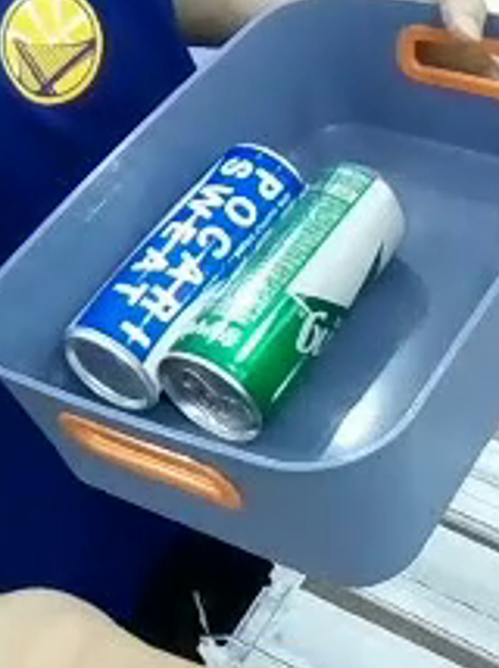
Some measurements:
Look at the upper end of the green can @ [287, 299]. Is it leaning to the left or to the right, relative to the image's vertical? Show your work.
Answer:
Ends: upper [379, 176]; lower [197, 424]
Result: To the right
